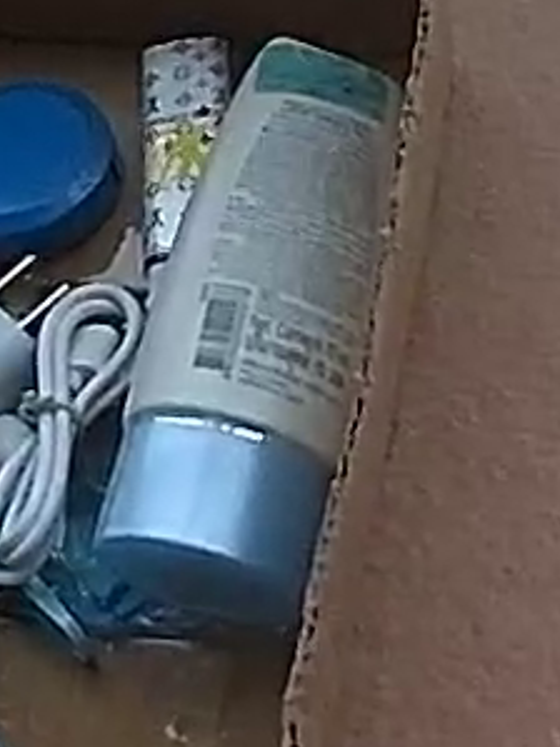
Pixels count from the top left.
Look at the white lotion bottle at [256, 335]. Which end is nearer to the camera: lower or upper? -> lower
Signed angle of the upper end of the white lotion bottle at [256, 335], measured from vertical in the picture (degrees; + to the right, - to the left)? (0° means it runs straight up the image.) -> 13
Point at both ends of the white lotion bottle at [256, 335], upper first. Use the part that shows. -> [323, 47] and [189, 621]
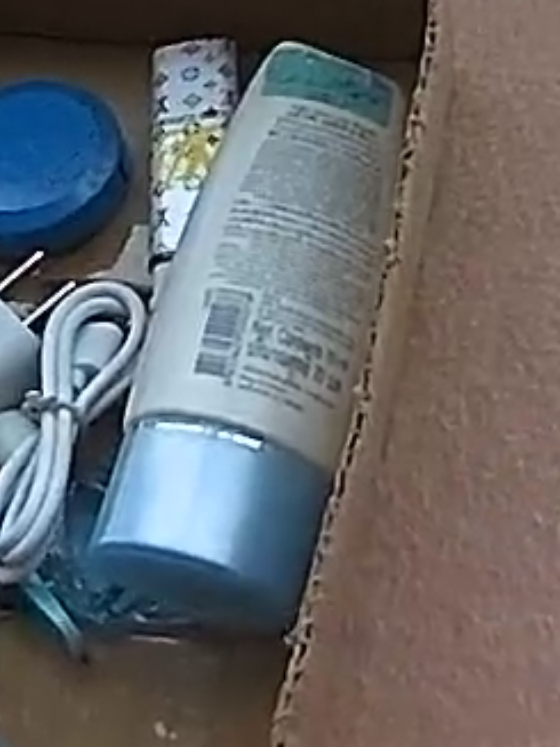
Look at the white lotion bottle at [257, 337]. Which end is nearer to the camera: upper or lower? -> lower
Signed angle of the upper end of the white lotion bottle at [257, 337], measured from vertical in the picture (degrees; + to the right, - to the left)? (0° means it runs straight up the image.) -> 14
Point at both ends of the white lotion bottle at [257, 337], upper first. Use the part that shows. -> [329, 51] and [184, 621]
